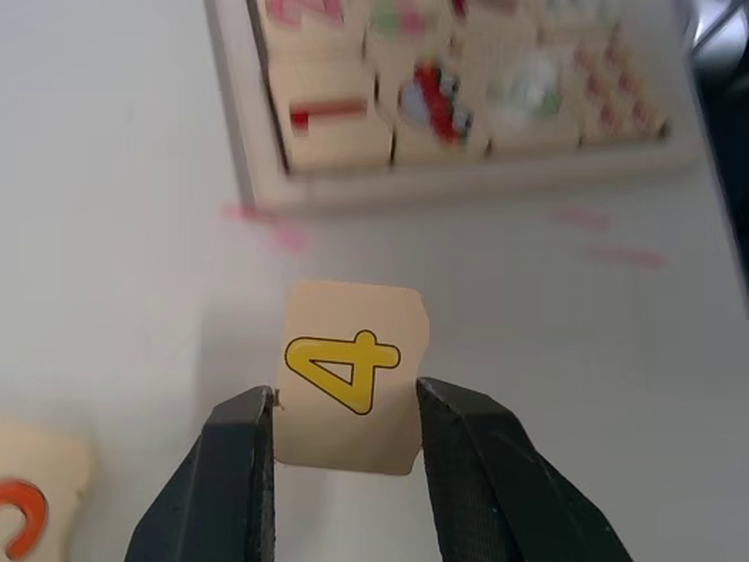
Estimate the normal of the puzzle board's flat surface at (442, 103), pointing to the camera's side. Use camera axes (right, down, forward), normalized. [0.26, -0.38, -0.89]
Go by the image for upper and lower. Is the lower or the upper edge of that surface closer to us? Lower
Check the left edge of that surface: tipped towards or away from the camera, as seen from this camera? Towards
